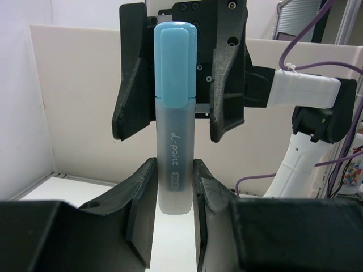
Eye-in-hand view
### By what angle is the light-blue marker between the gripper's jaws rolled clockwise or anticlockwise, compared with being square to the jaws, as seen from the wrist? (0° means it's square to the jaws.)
3 degrees clockwise

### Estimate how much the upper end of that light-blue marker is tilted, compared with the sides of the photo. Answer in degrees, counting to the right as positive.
1

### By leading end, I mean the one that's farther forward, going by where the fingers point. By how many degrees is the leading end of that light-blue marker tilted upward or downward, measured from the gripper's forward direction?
60 degrees up

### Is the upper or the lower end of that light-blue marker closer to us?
upper

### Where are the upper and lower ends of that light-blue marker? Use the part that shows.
(177, 21) and (173, 213)

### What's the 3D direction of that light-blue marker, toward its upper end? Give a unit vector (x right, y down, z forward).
x=0.03, y=-0.94, z=-0.35

